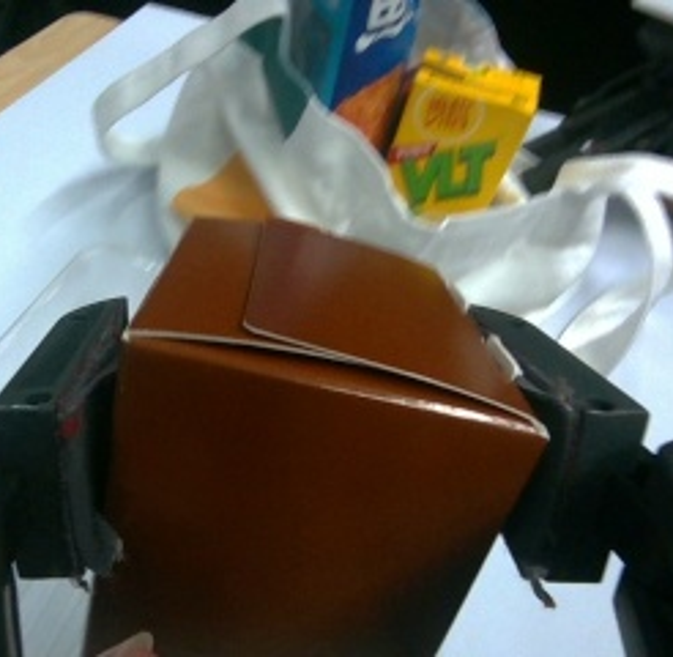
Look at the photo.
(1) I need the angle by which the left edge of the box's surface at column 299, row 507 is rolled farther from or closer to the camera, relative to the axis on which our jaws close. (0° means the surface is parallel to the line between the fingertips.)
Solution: Farther by 4 degrees
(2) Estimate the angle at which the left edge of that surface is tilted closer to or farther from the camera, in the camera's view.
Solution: Closer by 1 degree
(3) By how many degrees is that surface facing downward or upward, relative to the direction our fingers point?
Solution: Down by 4 degrees
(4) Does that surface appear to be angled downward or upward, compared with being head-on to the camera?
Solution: Down
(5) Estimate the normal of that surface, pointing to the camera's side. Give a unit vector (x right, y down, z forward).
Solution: (0.08, 0.37, -0.93)
